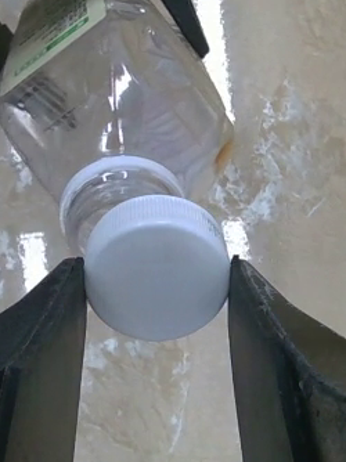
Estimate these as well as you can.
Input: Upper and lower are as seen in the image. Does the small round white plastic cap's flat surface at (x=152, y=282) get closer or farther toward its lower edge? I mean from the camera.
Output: farther
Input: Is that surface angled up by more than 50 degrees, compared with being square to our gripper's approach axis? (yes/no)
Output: no
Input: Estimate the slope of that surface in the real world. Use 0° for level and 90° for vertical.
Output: 29 degrees
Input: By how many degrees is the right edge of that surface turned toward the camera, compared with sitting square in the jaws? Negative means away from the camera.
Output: -3
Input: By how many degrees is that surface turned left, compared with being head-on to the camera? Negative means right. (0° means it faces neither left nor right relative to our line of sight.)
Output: -3
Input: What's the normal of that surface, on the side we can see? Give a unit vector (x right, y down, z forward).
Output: (0.07, 0.44, -0.90)
